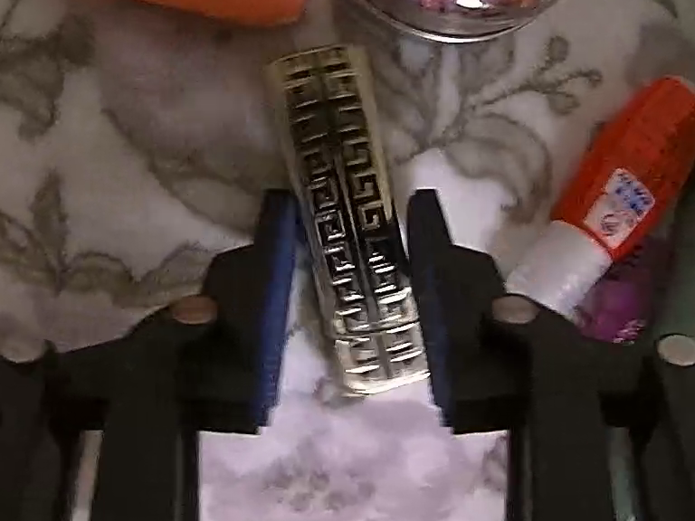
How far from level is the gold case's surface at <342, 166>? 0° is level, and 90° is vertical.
2 degrees.
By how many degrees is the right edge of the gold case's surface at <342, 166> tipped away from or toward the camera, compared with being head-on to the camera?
6 degrees away.
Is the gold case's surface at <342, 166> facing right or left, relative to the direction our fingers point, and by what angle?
6 degrees right.
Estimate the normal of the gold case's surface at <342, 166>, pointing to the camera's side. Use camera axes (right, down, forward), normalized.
(0.12, 0.18, -0.98)
